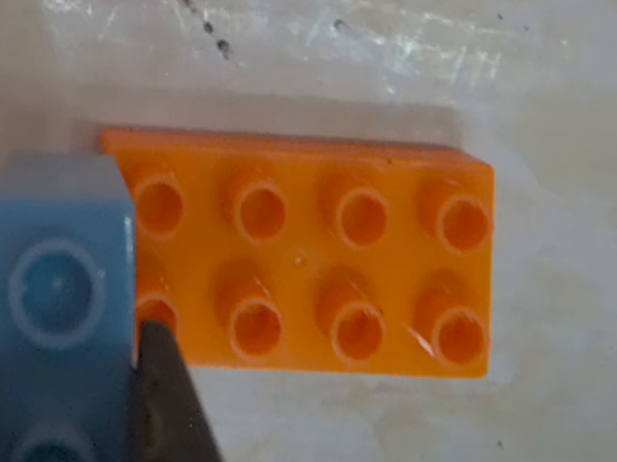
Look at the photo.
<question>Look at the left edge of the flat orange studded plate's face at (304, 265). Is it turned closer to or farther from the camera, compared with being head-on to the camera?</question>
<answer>closer to the camera</answer>
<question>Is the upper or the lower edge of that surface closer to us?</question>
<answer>the upper edge</answer>
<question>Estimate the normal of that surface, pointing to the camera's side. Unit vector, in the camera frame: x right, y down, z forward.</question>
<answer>x=0.33, y=0.22, z=-0.92</answer>
